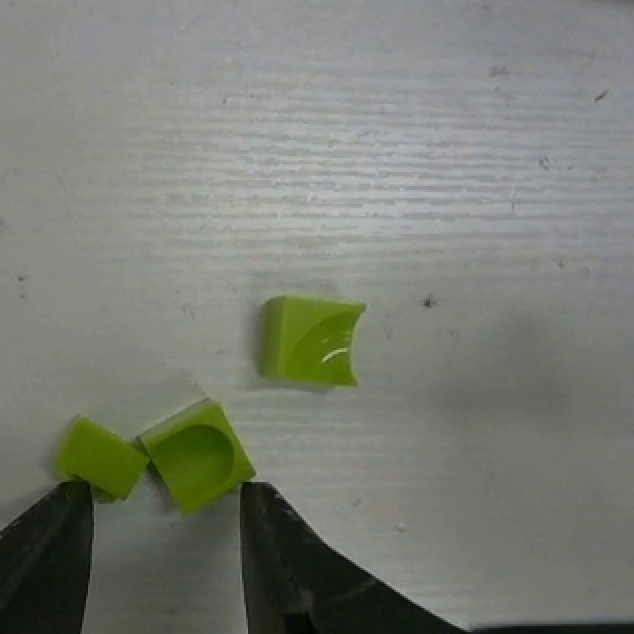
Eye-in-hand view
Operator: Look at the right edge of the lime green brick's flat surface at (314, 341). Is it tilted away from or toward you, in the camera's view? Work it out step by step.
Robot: Normal (right, down, forward): [0.43, 0.12, -0.89]
Result: Away from me
